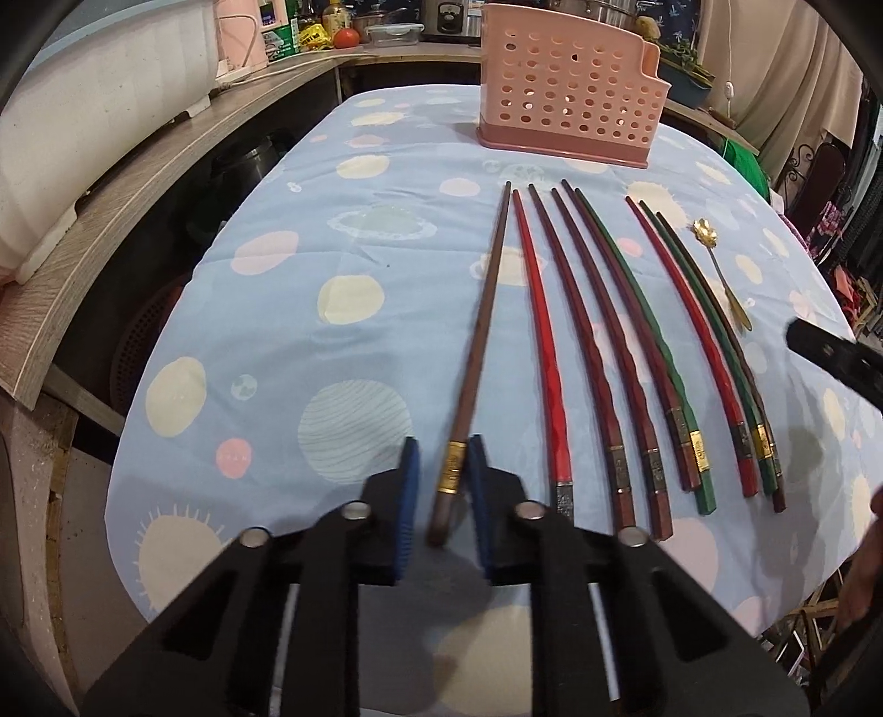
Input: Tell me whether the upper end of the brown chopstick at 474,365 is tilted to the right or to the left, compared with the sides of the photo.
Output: To the right.
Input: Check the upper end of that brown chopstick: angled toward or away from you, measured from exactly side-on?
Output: Away from me.
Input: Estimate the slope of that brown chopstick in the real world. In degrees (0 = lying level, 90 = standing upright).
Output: 0 degrees.
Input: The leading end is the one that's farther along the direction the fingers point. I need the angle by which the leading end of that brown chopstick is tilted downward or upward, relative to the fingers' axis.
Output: 43 degrees upward.
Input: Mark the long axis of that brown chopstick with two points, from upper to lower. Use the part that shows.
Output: 507,182 and 434,547
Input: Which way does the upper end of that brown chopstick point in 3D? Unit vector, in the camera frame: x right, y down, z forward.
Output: [0.22, -0.83, 0.51]
